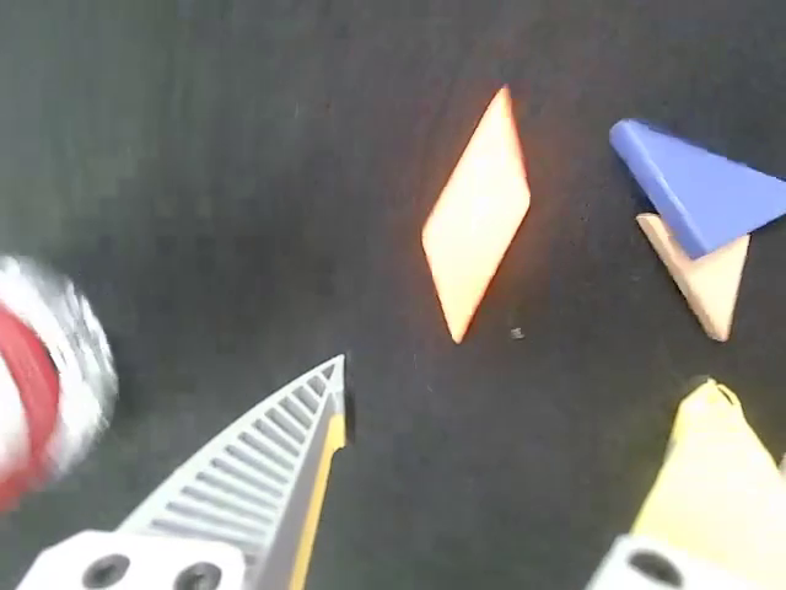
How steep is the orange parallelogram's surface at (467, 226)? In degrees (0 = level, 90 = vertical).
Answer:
6 deg
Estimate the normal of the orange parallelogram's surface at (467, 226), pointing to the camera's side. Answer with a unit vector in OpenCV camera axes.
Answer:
x=-0.01, y=0.05, z=-1.00
